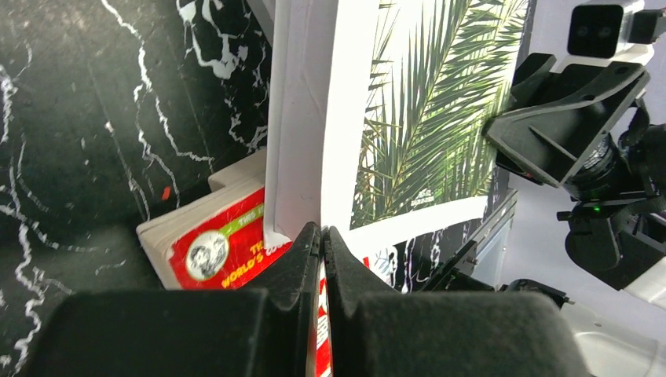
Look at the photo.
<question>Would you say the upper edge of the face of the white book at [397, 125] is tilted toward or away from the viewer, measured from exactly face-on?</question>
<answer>Toward.</answer>
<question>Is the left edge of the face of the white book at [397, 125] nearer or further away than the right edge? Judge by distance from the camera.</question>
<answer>Nearer.</answer>
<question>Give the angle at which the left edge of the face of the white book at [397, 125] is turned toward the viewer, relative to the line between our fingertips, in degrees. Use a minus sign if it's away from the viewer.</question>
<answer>40</answer>
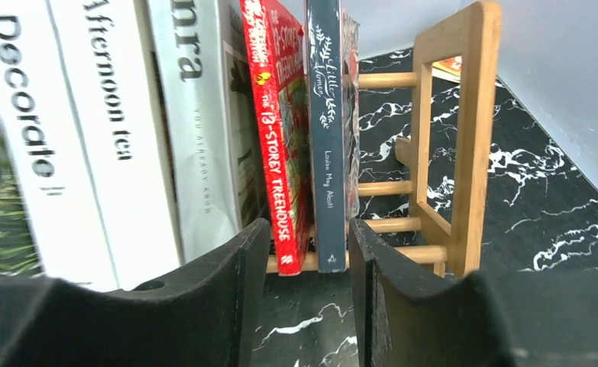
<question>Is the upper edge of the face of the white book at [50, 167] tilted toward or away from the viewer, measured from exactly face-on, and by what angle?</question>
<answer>14 deg toward.</answer>
